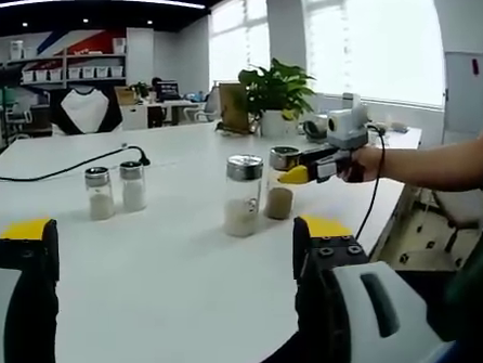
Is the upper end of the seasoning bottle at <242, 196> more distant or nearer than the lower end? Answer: Nearer
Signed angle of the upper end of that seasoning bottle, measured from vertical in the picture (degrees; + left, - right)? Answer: -4
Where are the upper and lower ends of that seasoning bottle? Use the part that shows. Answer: <244, 155> and <238, 236>
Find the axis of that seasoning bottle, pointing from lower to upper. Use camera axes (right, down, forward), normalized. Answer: [0.04, -0.93, -0.37]
